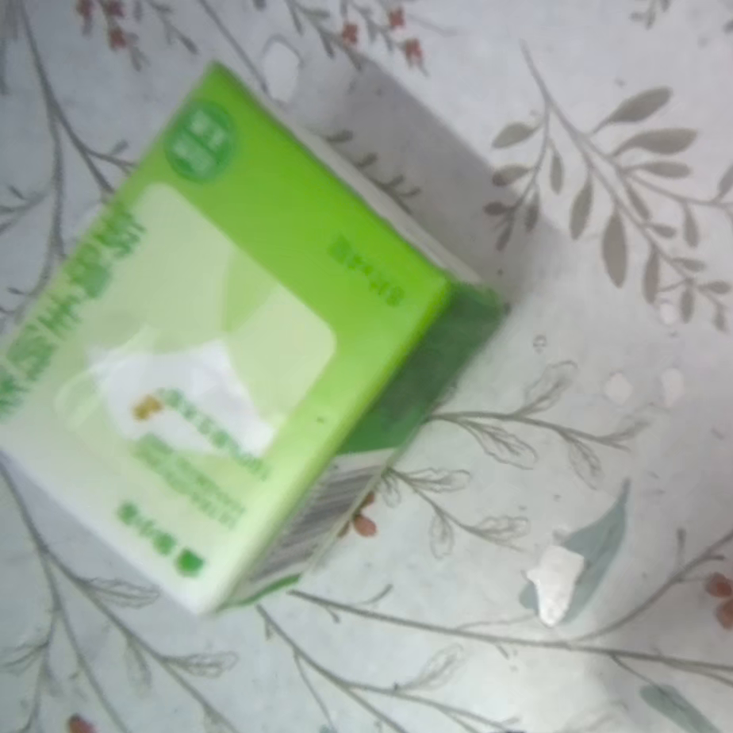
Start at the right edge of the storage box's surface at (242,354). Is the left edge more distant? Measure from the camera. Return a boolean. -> true
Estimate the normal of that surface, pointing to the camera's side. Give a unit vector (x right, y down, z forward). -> x=-0.56, y=-0.07, z=-0.82
